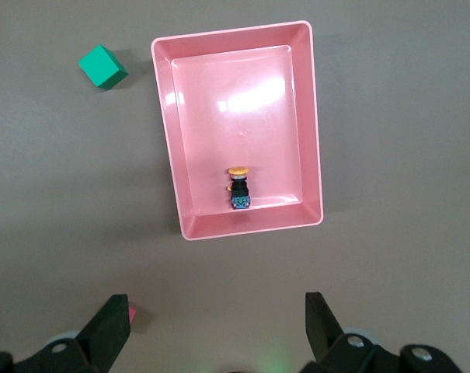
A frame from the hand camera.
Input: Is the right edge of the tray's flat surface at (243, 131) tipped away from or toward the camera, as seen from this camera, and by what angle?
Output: Away by 2 degrees.
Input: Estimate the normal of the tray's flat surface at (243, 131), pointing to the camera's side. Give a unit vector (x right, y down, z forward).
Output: [0.01, 0.23, -0.97]
